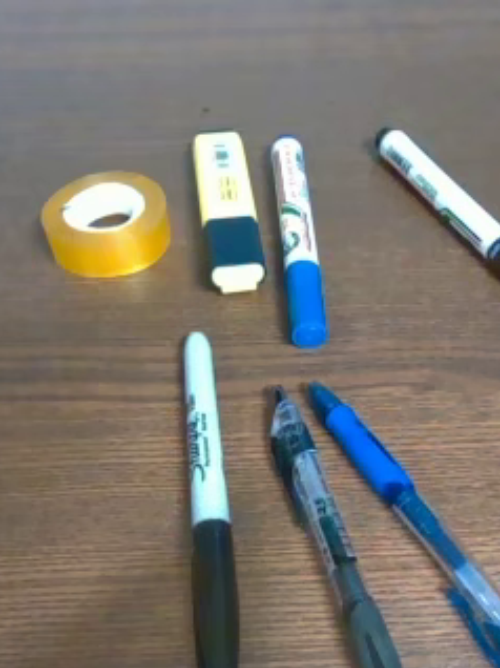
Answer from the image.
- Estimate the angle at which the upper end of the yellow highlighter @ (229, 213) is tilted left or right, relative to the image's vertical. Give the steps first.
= Ends: upper (216, 131); lower (242, 292)
Result: 9° left.
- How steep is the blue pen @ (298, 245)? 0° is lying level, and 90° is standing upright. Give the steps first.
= Ends: upper (285, 136); lower (311, 347)
Axis, lower to upper (right, down, forward): (-0.04, -0.75, 0.66)
Up: (-0.03, -0.68, -0.73)
Result: 2°.
